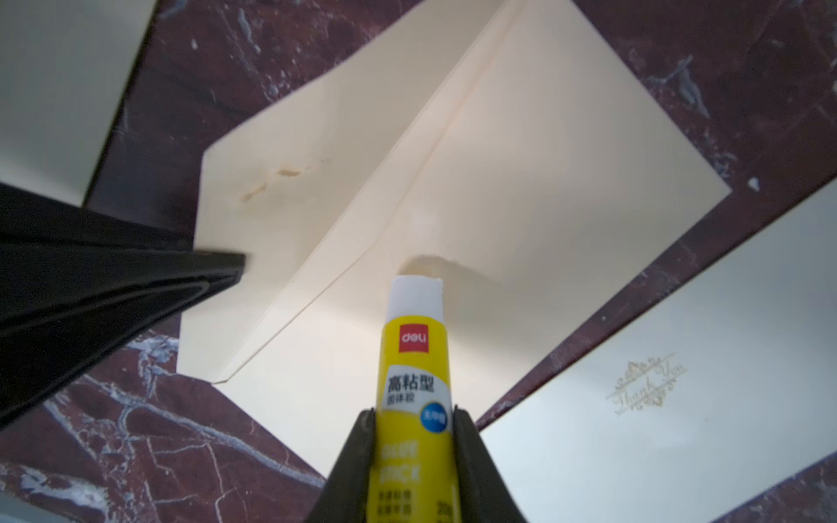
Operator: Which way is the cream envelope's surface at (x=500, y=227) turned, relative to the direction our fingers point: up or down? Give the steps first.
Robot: Normal (right, down, forward): (-0.03, 0.22, -0.97)
Fingers: (-0.01, -0.46, 0.89)
Result: up
